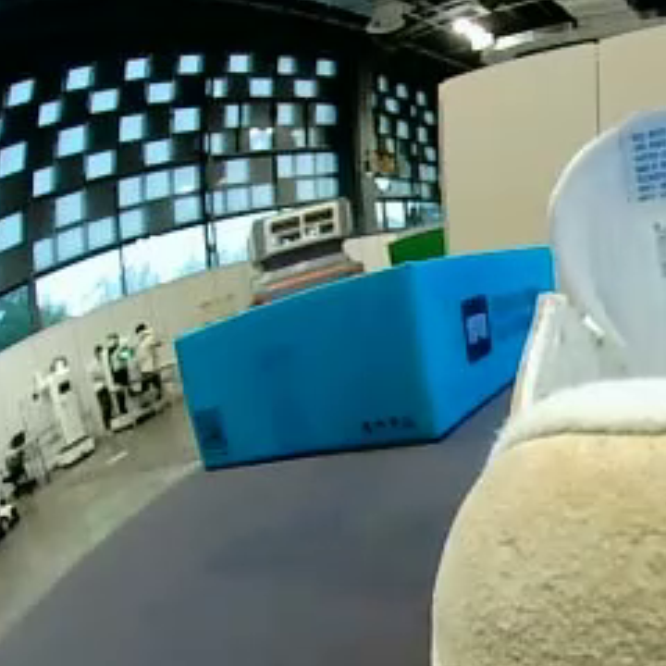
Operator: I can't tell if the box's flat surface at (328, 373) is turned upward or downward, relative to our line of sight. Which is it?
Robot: Down
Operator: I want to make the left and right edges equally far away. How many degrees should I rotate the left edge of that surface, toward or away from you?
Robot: Turn it 36° toward me
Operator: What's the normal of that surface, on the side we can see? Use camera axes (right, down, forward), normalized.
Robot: (-0.57, 0.22, -0.79)
